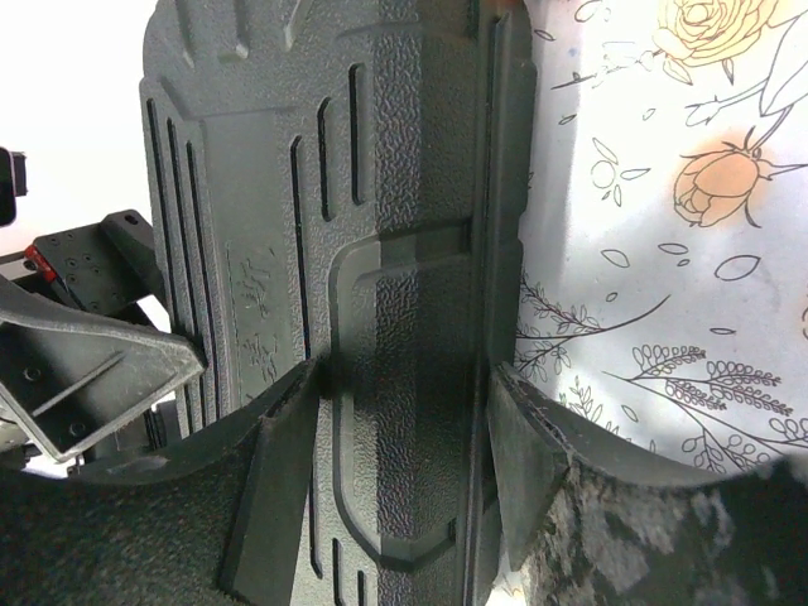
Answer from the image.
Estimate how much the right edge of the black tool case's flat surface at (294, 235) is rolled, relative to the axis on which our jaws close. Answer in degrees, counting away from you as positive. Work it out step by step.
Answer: Normal (right, down, forward): x=-0.69, y=0.19, z=-0.70
Line between the fingertips: x=1.00, y=0.00, z=-0.02
Result: -42
